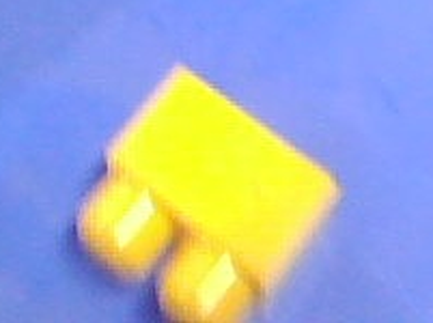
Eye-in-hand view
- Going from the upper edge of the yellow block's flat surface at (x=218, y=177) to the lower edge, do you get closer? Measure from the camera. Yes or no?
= yes
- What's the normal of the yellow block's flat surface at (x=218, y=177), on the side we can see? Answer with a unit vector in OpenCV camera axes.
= (0.01, -0.36, -0.93)
